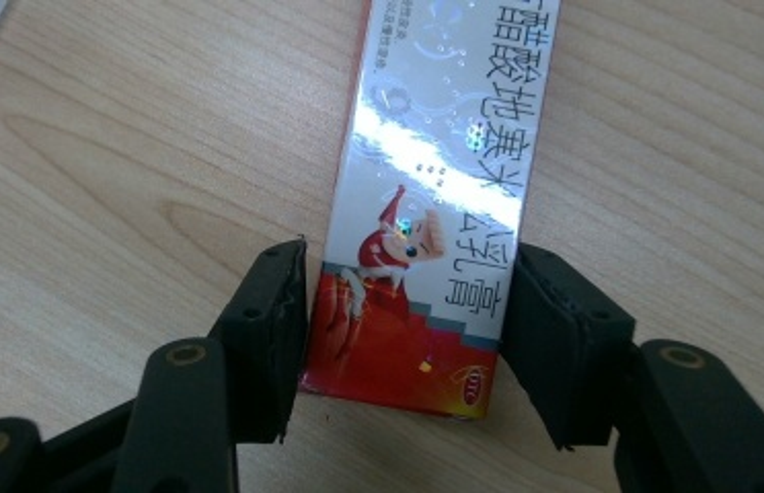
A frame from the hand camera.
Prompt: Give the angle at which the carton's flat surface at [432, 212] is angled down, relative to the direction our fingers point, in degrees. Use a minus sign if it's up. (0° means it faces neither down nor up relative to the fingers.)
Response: -17

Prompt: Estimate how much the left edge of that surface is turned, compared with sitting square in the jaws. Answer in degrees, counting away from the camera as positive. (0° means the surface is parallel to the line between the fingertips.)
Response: 3

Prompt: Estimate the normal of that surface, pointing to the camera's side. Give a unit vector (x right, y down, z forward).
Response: (-0.01, 0.02, -1.00)

